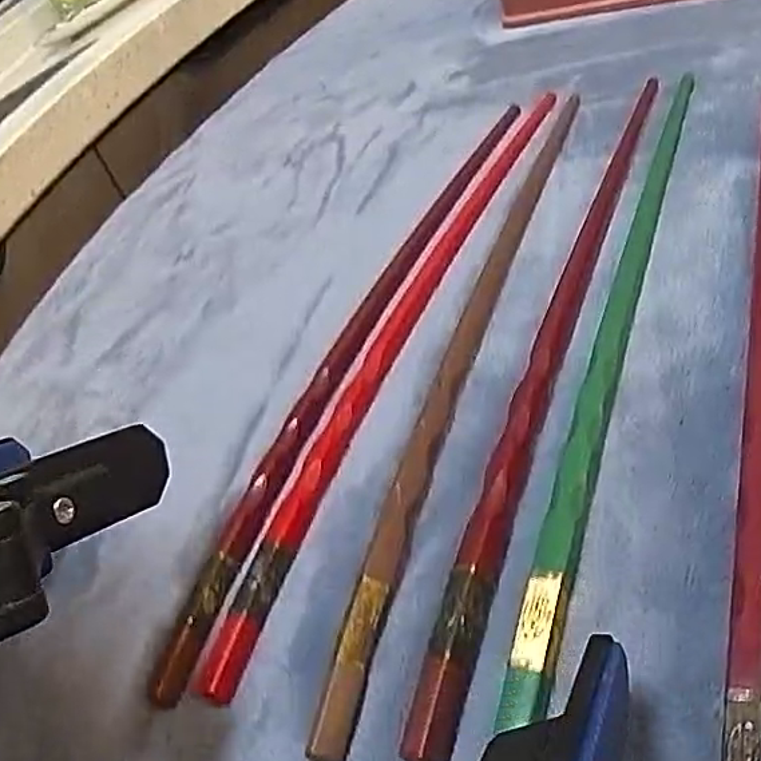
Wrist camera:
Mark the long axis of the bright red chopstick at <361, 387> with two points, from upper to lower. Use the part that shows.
<552, 93> and <210, 702>
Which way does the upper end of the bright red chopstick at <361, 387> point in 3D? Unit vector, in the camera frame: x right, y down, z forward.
x=0.42, y=-0.74, z=0.53
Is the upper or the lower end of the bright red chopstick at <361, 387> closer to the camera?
lower
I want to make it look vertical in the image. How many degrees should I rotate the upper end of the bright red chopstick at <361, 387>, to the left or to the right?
turn it left by 29°
